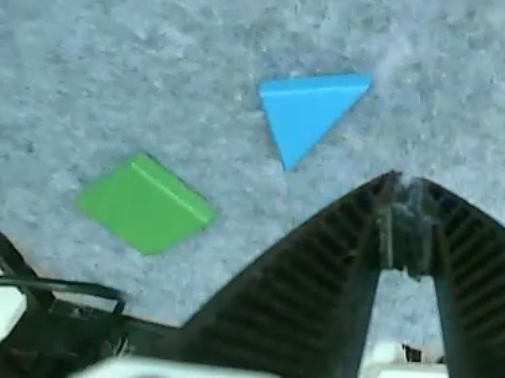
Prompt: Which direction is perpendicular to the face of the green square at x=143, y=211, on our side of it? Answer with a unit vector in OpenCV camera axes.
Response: [-0.34, 0.66, -0.67]

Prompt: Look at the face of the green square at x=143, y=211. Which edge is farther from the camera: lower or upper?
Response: Lower.

